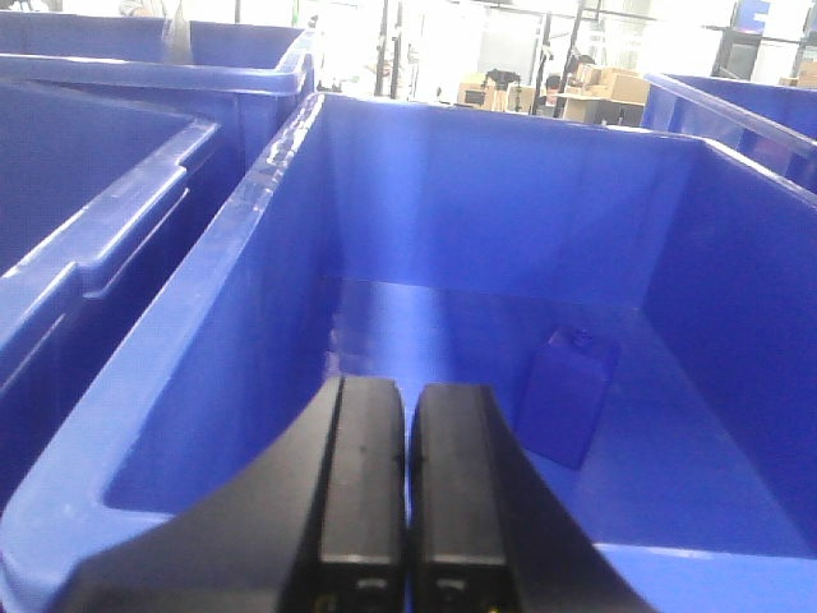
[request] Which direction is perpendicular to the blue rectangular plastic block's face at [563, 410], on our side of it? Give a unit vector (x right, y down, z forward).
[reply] (-0.41, 0.44, -0.80)
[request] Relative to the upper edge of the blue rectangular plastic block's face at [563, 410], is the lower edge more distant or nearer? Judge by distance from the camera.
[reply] More distant.
